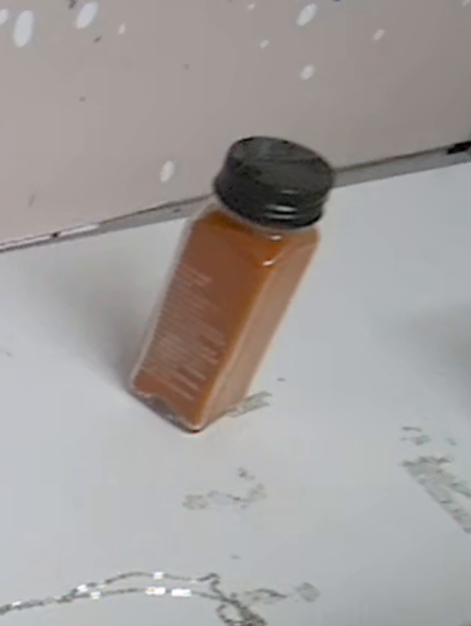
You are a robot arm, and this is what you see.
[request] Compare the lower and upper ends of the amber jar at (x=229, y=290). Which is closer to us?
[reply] Upper.
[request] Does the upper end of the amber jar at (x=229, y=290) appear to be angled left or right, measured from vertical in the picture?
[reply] Right.
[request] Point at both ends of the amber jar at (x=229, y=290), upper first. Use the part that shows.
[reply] (x=291, y=142) and (x=173, y=424)
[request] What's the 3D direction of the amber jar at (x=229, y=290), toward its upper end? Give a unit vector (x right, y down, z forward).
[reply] [0.33, -0.84, -0.43]
